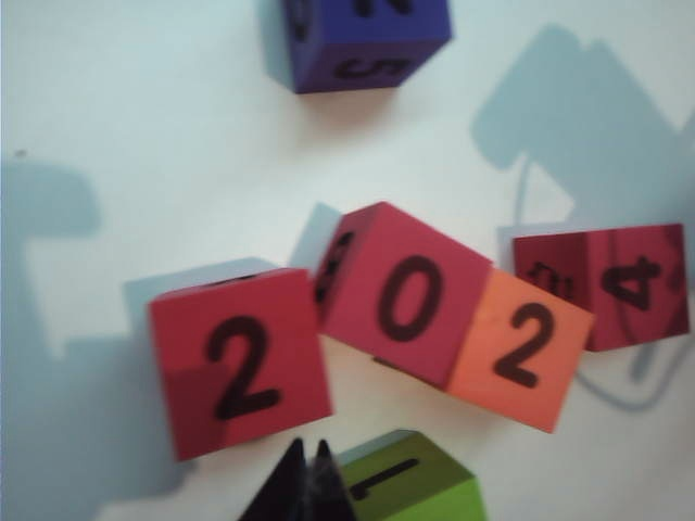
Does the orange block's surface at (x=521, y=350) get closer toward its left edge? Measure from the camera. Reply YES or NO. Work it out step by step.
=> Normal (right, down, forward): [0.32, -0.01, -0.95]
Result: YES
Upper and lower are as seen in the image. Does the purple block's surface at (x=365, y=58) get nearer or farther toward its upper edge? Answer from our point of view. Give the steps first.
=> Normal (right, down, forward): [0.16, 0.99, 0.02]
Result: Nearer
